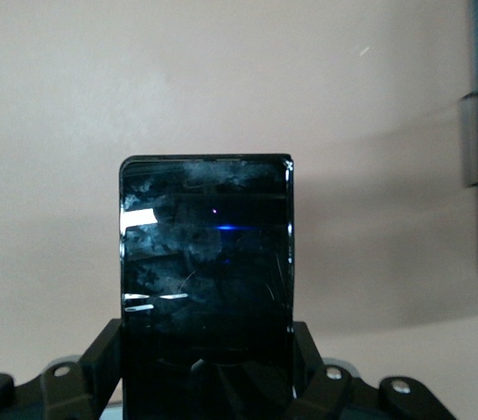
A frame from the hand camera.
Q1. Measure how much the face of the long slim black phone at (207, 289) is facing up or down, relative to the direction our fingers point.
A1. 6 deg up.

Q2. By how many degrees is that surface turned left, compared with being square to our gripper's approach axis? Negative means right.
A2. 1

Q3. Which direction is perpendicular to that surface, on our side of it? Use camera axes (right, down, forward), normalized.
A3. x=0.01, y=0.00, z=-1.00

